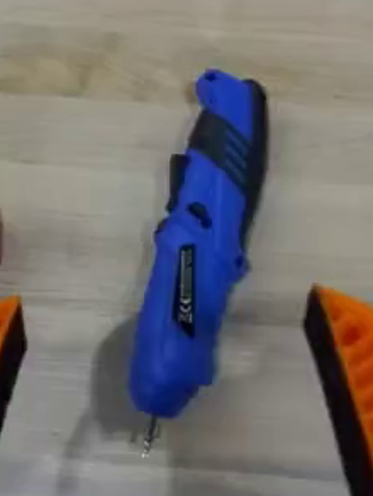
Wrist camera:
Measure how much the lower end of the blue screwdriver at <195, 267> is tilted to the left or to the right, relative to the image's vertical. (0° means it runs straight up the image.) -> To the left by 15 degrees.
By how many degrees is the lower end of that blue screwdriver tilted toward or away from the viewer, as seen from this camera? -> Toward the viewer by 11 degrees.
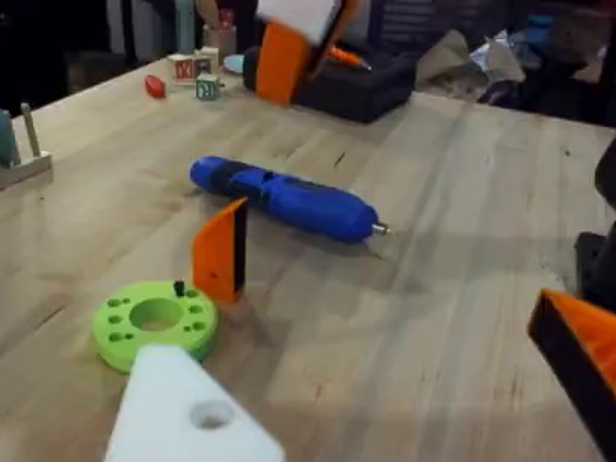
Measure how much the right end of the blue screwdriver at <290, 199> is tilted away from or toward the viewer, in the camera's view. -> Toward the viewer by 28 degrees.
